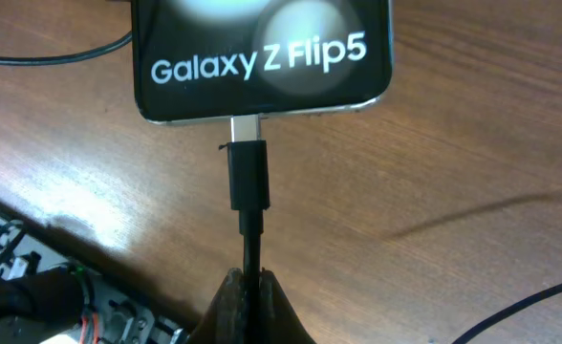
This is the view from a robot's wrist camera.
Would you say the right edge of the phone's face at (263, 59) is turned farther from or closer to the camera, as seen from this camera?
Closer to the camera.

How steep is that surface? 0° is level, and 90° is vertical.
9°.

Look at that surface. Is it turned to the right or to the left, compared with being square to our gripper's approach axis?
To the left.

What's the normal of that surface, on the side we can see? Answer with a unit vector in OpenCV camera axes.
[-0.09, 0.06, -0.99]

